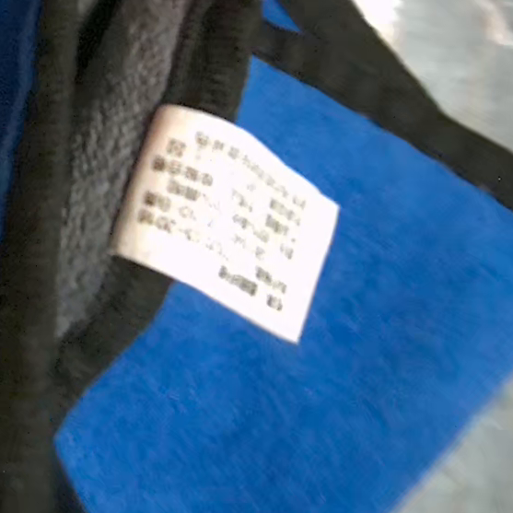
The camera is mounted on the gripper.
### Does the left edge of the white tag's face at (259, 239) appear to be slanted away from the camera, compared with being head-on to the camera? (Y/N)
N

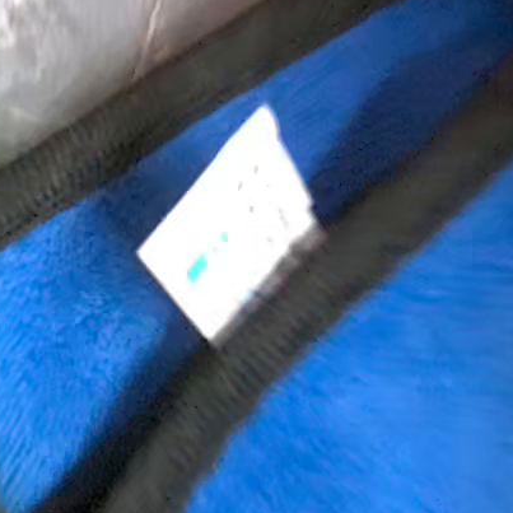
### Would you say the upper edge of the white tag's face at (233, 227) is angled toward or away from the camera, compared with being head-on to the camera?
away

